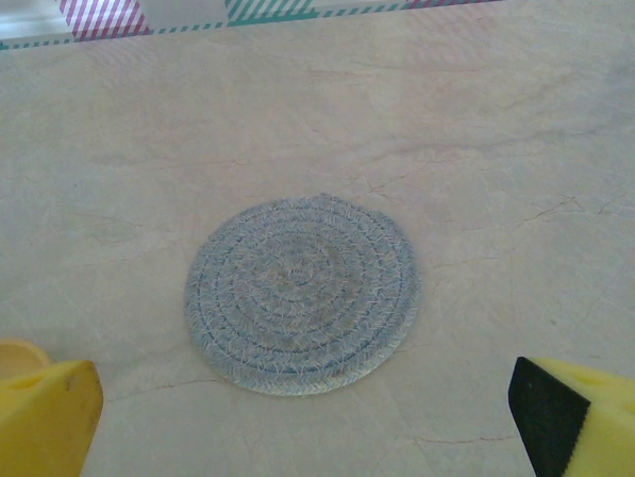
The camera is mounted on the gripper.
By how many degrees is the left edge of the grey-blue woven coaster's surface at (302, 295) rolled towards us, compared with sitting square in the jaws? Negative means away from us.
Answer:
-7
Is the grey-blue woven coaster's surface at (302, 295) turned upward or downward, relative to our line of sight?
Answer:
Upward
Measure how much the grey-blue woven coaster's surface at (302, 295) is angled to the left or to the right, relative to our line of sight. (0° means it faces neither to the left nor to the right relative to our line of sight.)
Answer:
To the left by 9 degrees
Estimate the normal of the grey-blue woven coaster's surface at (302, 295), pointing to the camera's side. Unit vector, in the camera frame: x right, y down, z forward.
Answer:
x=-0.10, y=-0.62, z=-0.78
